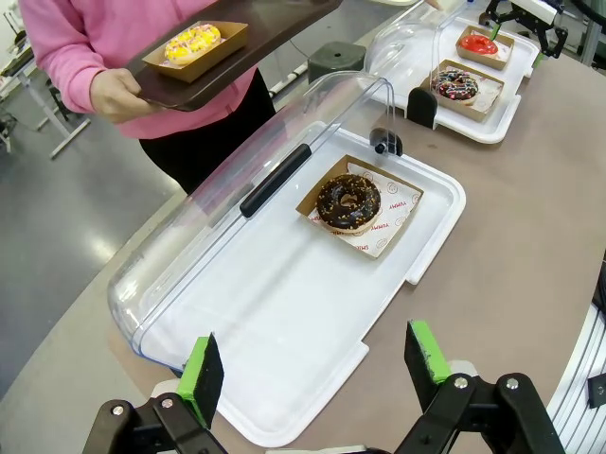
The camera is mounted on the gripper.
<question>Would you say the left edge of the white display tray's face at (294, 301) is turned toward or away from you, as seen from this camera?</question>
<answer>away from me</answer>
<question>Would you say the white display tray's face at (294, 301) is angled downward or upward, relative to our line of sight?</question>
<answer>upward</answer>
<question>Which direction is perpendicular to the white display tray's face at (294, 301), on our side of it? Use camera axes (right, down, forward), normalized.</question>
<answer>[-0.19, -0.50, -0.84]</answer>
